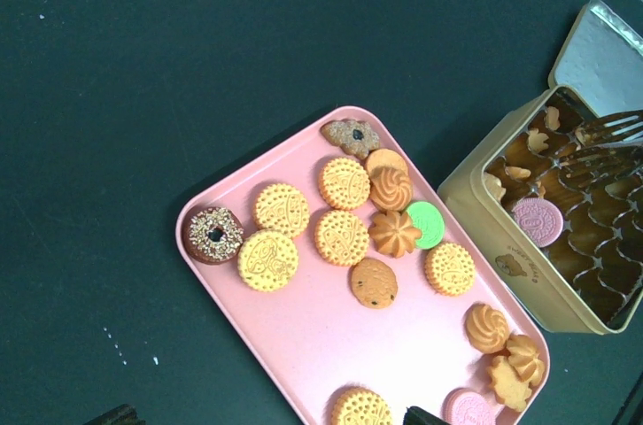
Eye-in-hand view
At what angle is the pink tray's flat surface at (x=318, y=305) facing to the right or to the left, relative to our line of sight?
23° right
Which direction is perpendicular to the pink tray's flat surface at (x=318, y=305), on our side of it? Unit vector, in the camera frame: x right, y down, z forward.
[0.39, -0.26, -0.88]
